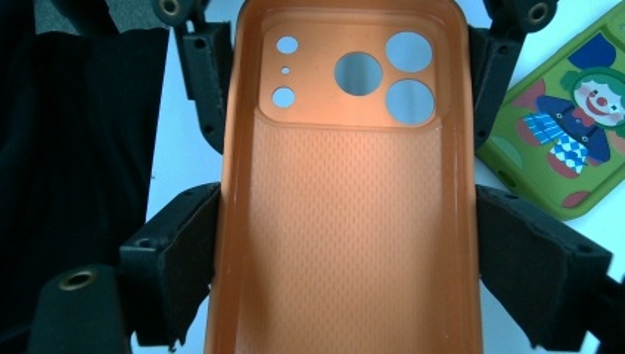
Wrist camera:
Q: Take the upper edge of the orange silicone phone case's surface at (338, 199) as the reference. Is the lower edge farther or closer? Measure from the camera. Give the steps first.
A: Normal (right, down, forward): x=0.00, y=-0.22, z=-0.98
Result: closer
